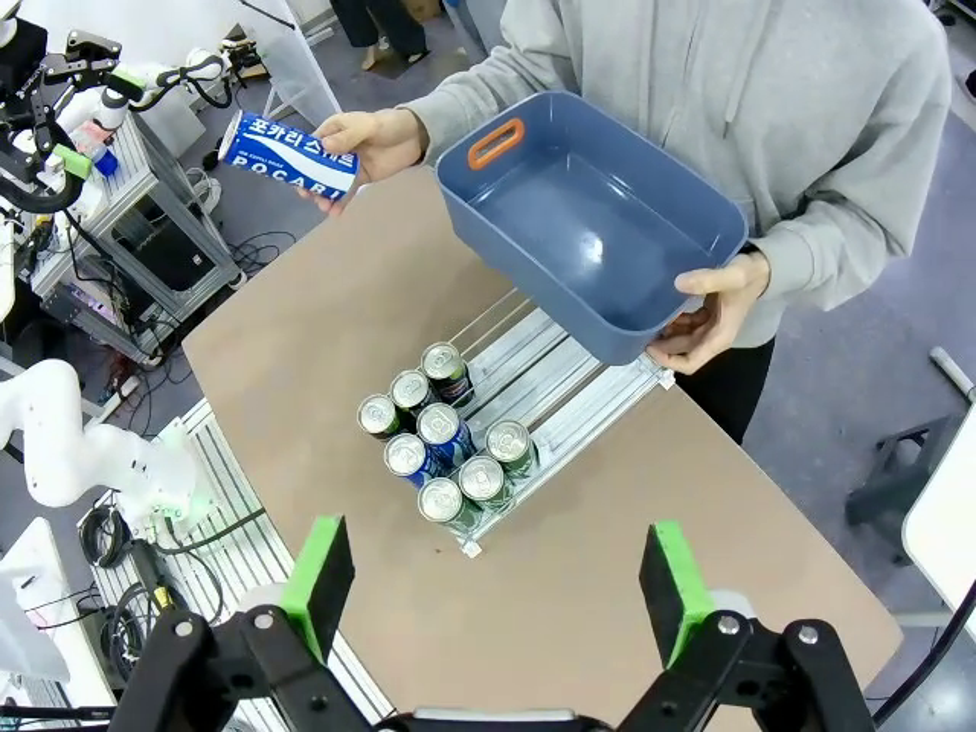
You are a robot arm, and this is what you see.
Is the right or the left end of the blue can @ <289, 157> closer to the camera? Left.
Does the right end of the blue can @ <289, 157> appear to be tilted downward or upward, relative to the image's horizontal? Down.
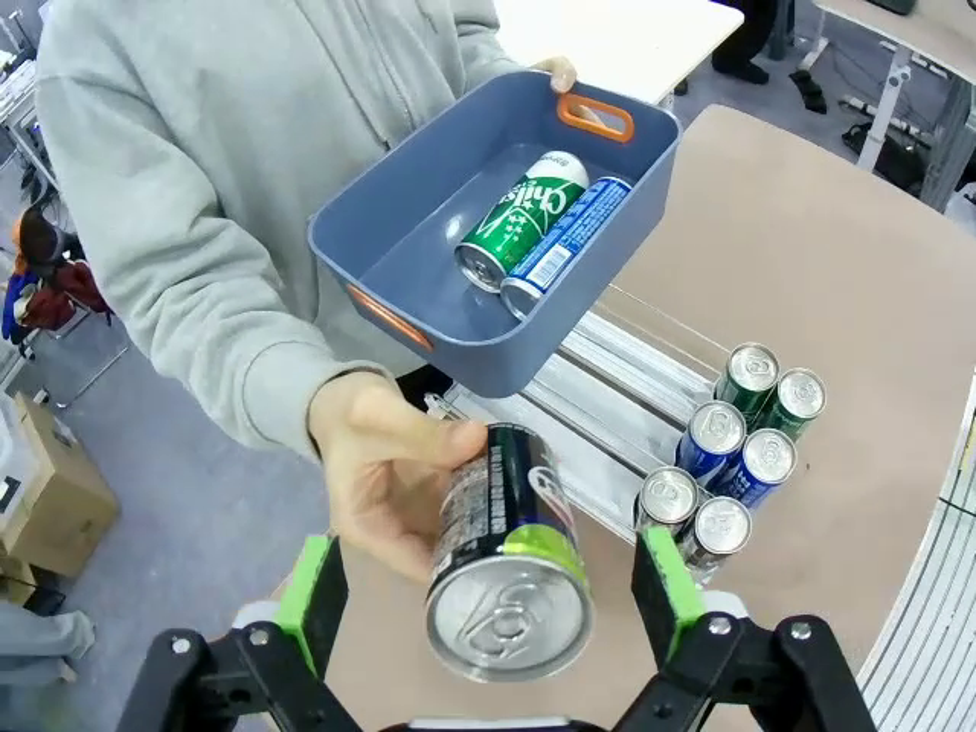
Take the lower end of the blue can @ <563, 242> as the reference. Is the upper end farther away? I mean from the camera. Yep.
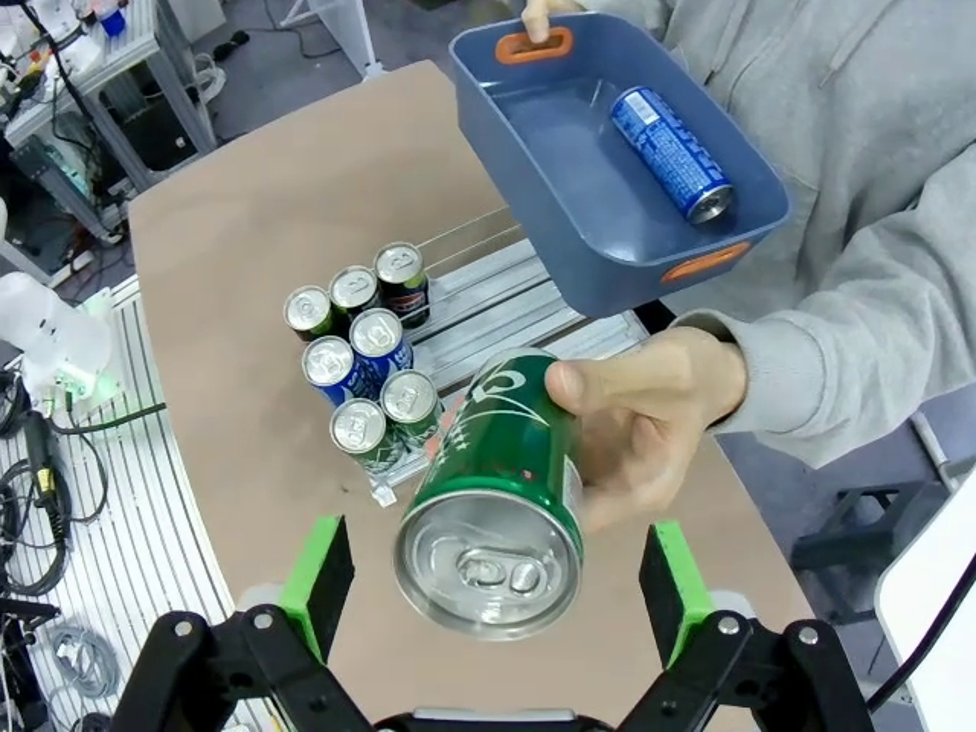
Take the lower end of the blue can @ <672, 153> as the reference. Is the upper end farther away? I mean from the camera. Yep.
